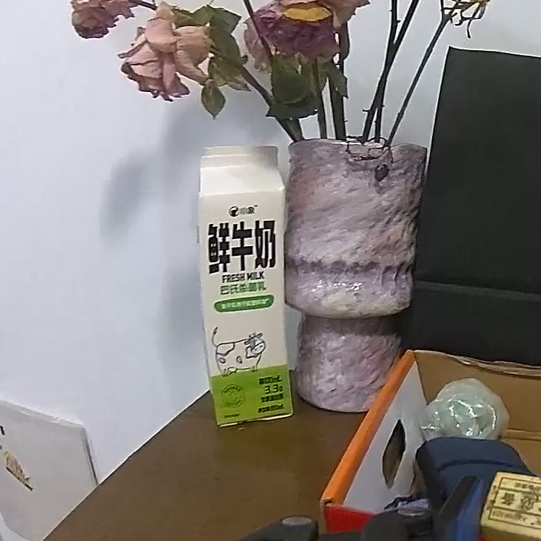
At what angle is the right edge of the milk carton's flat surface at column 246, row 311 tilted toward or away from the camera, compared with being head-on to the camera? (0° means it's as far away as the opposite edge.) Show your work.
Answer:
Normal (right, down, forward): x=0.15, y=0.16, z=-0.97
Result: 7 degrees away.
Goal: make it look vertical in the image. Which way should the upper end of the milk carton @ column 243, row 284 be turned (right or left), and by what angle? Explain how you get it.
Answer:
Ends: upper column 246, row 146; lower column 253, row 421
Result: Turn it 2 degrees right.
